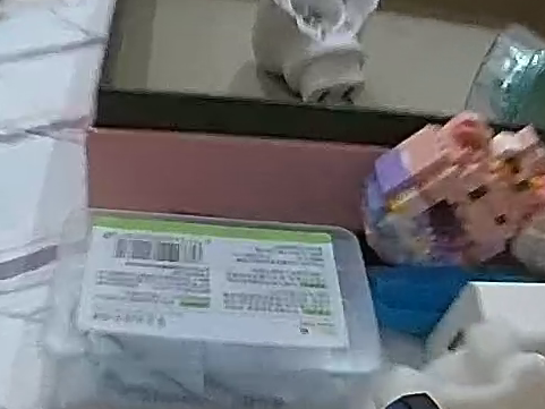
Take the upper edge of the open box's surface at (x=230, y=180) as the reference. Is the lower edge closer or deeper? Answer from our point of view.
Deeper
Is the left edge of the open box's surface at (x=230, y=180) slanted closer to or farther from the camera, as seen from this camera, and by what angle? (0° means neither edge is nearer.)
3° closer
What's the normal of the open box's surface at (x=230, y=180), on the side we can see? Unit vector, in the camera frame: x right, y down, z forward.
[0.08, 0.61, -0.79]
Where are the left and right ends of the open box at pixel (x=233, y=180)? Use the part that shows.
(x=88, y=170) and (x=377, y=191)
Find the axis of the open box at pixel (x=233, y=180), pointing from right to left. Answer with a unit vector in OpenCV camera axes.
[-0.98, -0.07, -0.16]
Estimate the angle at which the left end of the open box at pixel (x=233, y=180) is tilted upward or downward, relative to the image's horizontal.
4° up
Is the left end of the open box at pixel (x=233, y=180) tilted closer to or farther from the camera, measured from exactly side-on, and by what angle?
6° closer
